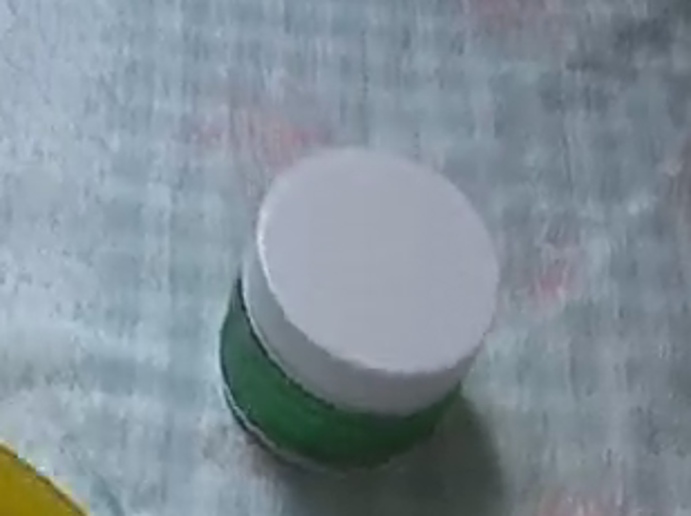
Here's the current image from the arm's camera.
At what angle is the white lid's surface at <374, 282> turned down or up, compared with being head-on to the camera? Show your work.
Normal (right, down, forward): (0.27, -0.53, -0.80)
Result: Up by 32°.

